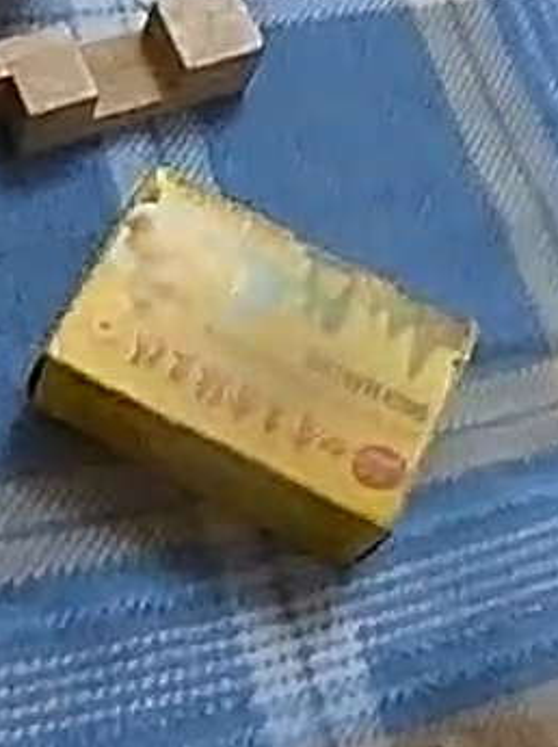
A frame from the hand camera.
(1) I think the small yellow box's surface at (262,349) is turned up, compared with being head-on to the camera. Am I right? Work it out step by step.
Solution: Normal (right, down, forward): [0.24, -0.32, -0.92]
Result: yes
